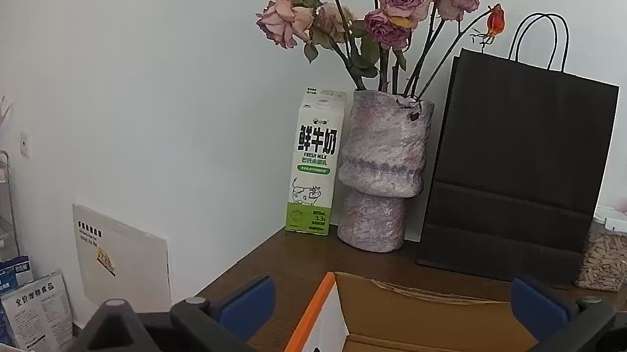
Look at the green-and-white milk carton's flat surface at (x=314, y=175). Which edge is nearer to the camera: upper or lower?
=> Upper
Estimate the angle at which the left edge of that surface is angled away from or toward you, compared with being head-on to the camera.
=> Away by 5 deg
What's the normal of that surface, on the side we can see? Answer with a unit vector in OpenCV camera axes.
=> (-0.10, 0.18, -0.98)
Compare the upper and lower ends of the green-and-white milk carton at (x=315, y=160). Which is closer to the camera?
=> Upper
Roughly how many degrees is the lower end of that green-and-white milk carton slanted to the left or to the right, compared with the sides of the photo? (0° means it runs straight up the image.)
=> Left by 9 deg
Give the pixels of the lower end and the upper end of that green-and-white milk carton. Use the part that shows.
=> (x=305, y=232) and (x=327, y=89)
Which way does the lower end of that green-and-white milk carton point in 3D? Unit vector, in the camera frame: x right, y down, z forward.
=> (-0.14, 0.97, 0.18)
